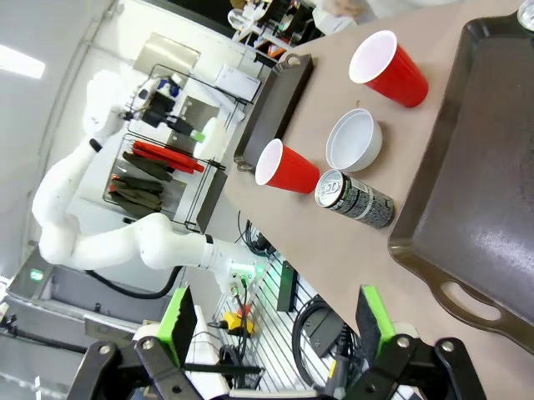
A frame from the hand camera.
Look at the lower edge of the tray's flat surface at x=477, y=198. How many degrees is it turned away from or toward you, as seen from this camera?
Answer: toward by 20 deg
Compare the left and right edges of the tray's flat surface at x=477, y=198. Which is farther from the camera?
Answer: left
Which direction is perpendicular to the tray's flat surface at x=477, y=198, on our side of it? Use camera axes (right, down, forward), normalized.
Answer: [-0.85, -0.30, -0.44]
